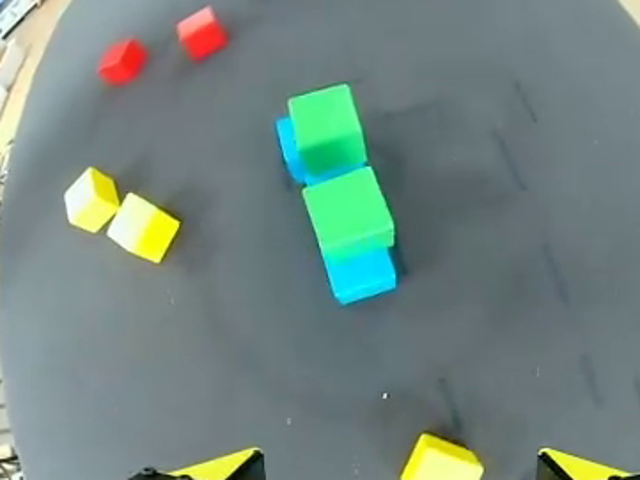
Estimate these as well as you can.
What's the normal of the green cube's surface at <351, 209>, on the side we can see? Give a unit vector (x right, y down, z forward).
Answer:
[-0.20, -0.29, -0.93]
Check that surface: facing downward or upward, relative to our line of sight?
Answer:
up
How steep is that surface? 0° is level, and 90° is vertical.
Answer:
0°
